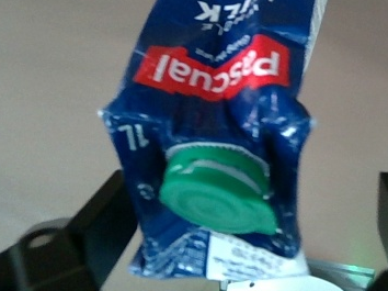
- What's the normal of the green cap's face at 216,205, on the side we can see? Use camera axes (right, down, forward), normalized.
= x=-0.33, y=0.79, z=-0.52
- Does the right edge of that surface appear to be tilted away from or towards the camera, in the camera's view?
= towards
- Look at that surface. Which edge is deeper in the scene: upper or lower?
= lower
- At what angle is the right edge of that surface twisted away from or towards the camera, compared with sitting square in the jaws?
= 11° towards
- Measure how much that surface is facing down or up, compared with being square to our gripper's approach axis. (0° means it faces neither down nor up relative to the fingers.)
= 32° down
